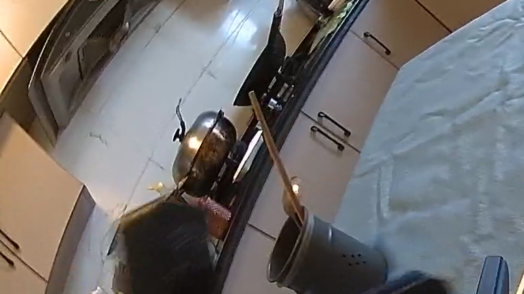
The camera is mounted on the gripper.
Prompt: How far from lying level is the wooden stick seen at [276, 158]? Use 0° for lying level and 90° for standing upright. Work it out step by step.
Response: Ends: upper [251, 91]; lower [305, 224]
Axis, lower to upper (right, down, forward): (-0.40, -0.92, -0.04)
Up: (-0.85, -0.52, -0.11)
Result: 55 degrees

